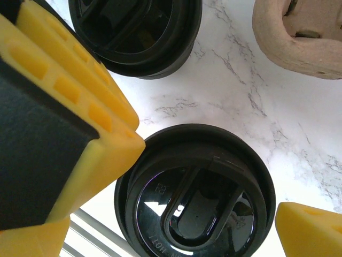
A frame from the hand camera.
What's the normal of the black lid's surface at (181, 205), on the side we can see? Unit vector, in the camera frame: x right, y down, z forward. [-0.08, 0.21, -0.97]
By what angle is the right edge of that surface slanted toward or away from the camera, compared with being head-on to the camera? Toward by 3 degrees.
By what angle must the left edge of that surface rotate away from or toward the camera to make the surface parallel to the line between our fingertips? Turn it toward the camera by 4 degrees.
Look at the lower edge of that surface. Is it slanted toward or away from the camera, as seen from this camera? Away.
